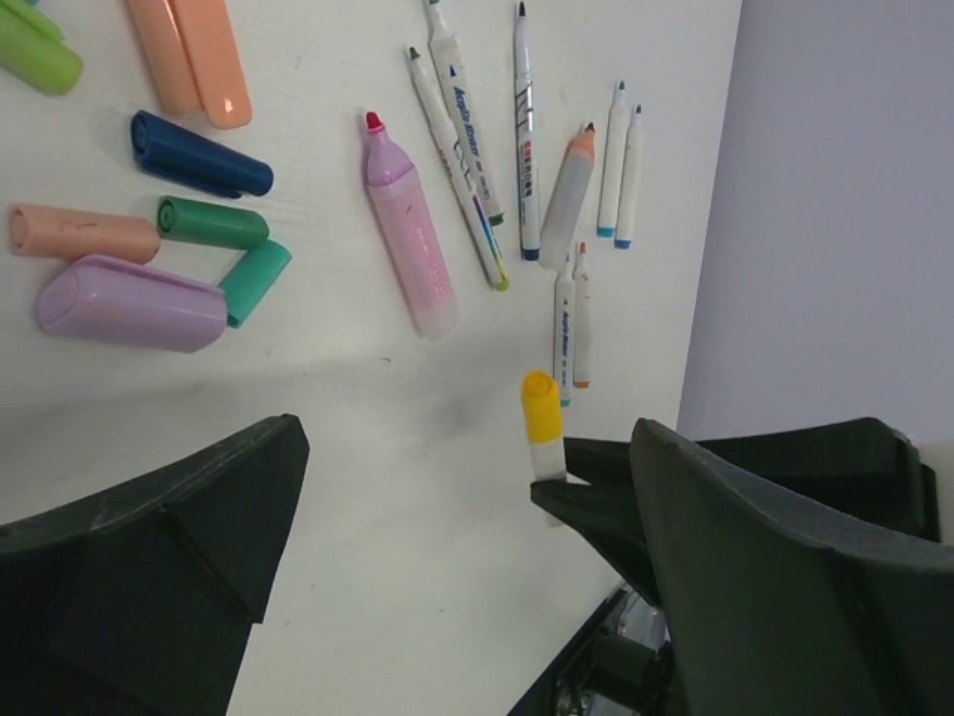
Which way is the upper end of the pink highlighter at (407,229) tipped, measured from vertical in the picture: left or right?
left

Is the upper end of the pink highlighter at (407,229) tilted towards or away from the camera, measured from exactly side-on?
towards

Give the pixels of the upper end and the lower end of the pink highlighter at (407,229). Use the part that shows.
(369,112) and (442,336)

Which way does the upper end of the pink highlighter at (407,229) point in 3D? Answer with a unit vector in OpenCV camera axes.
[-0.23, -0.78, -0.58]

